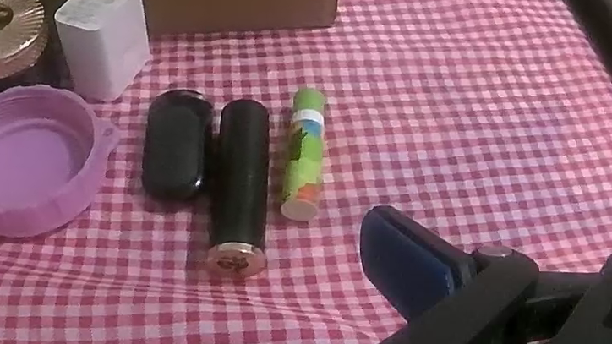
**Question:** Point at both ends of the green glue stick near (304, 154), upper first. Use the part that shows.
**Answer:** (310, 87) and (297, 221)

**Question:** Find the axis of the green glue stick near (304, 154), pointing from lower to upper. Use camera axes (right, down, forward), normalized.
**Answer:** (0.07, -0.80, 0.60)

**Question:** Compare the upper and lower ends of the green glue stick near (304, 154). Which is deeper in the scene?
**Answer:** upper

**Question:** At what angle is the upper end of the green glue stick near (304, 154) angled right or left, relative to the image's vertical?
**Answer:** 6° right

